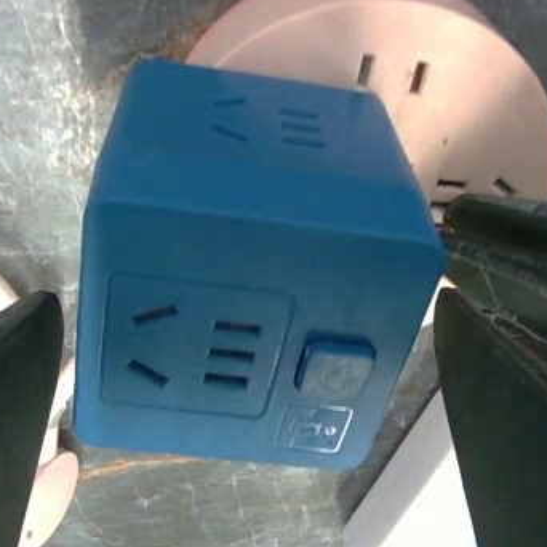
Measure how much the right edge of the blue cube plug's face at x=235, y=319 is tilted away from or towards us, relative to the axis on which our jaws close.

2 degrees away

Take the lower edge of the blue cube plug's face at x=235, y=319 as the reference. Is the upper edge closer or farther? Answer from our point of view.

closer

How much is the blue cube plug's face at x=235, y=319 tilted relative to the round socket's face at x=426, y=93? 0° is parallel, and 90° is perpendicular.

4 degrees

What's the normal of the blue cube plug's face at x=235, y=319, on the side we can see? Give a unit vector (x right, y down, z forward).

x=0.06, y=0.56, z=-0.83

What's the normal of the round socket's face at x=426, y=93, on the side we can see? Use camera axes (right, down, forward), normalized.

x=0.05, y=0.61, z=-0.79

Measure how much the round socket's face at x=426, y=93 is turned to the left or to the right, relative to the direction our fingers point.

2 degrees right

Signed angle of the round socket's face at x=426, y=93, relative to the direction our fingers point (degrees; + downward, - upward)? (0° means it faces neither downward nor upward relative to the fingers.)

-17

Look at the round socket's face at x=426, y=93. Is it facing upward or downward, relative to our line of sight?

down

